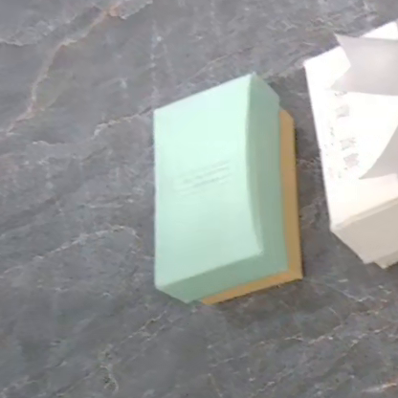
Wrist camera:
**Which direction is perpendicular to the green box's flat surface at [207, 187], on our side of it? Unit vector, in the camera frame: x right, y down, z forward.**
(-0.69, -0.41, -0.60)

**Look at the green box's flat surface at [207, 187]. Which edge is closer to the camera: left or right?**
The right edge.

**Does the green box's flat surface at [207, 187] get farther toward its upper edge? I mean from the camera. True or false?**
True.

